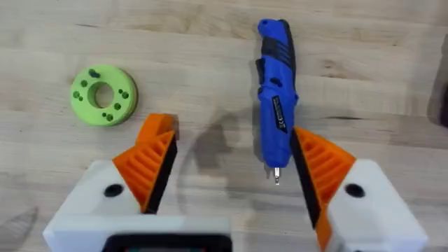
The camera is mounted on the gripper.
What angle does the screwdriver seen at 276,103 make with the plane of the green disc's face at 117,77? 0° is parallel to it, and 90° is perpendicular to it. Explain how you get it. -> Ends: upper 276,18; lower 276,184
Axis, lower to upper (right, down, forward): x=0.02, y=-1.00, z=0.07
Other normal: x=-0.02, y=-0.01, z=-1.00
Result: 3 deg
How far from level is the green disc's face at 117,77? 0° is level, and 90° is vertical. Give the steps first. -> Normal (right, down, forward): x=-0.02, y=-0.01, z=-1.00
Up: x=-0.01, y=-0.01, z=-1.00
Result: 0 deg
